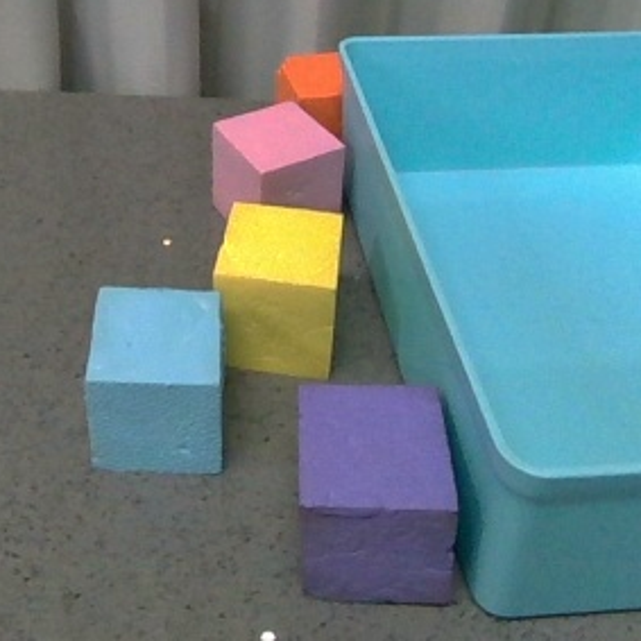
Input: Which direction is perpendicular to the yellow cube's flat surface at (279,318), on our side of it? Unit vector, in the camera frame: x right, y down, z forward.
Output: x=-0.10, y=0.68, z=-0.73
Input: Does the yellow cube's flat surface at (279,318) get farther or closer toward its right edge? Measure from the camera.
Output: closer
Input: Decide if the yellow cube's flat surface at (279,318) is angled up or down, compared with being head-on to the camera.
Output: down
